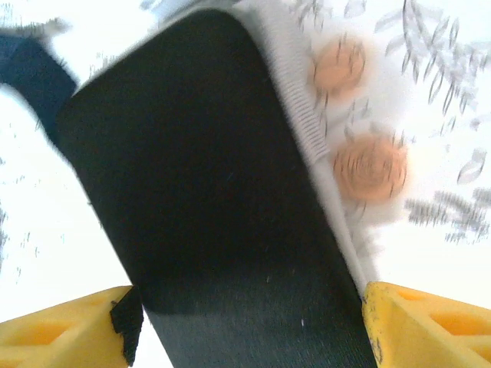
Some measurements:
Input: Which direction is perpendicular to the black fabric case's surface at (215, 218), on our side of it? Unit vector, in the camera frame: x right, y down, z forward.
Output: (-0.10, 0.19, -0.98)
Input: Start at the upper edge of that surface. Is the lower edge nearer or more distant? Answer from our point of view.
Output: More distant
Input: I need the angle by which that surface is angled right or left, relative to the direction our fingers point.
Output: 6 degrees left
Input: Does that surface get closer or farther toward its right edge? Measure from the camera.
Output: Closer
